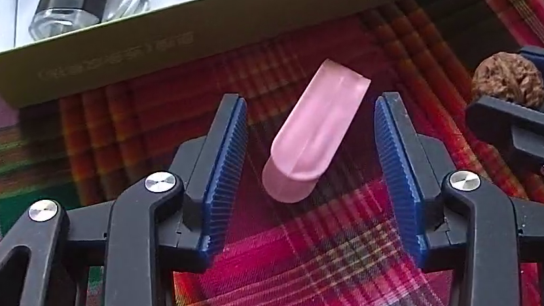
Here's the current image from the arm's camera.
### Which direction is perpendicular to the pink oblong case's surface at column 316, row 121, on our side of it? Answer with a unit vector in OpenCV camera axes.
(-0.02, -0.35, -0.94)

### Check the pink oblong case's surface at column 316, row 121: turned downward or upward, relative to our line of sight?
up

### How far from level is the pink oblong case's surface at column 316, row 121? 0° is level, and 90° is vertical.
4 degrees

